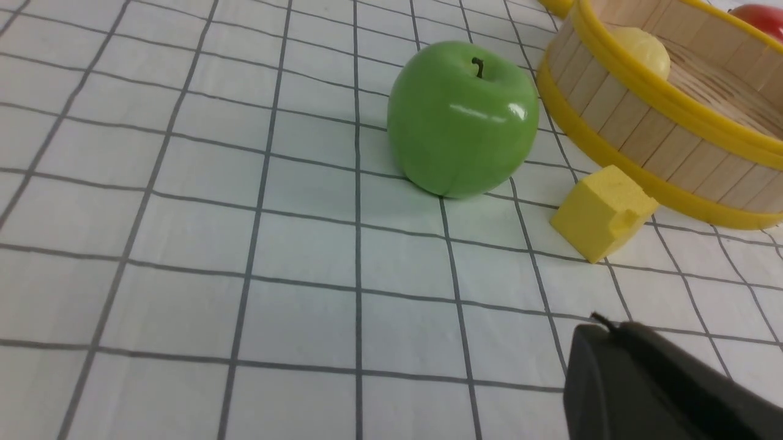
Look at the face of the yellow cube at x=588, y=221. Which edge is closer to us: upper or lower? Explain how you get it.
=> Normal (right, down, forward): [-0.75, 0.27, -0.61]
Result: the upper edge
